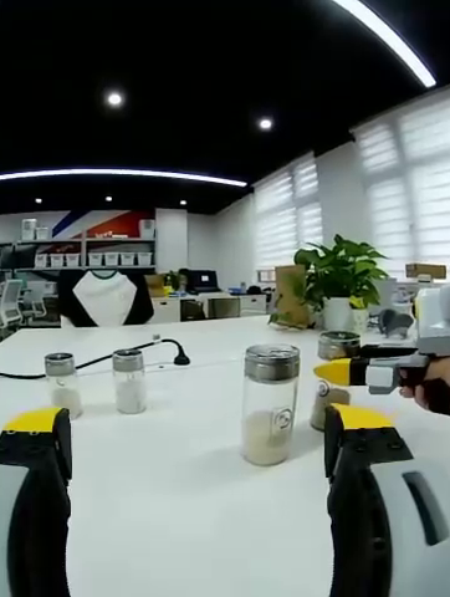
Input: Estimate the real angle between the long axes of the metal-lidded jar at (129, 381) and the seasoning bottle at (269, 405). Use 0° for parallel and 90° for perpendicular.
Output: 2°.
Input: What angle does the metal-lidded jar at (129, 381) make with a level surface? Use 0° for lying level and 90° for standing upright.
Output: 89°.
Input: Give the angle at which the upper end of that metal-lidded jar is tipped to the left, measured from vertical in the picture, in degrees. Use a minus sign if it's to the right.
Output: 4
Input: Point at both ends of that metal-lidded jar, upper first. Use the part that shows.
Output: (127, 349) and (132, 413)
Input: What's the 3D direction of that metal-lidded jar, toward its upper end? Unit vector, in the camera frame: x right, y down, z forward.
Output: x=0.01, y=-1.00, z=-0.05
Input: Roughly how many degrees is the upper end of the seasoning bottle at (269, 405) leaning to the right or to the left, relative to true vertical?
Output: 1° to the left.
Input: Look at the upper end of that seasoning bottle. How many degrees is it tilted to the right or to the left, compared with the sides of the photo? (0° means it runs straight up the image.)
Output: 4° to the right.
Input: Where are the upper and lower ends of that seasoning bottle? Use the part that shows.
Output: (271, 345) and (263, 464)
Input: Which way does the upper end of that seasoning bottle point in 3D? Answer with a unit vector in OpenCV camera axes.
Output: x=-0.02, y=-1.00, z=-0.04
